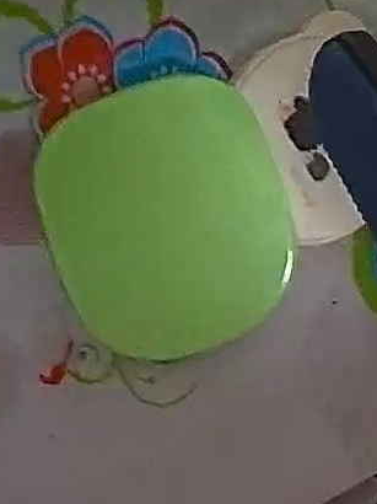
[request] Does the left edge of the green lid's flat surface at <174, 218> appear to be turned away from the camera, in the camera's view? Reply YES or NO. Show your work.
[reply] Normal (right, down, forward): x=0.18, y=0.20, z=-0.96
Result: NO
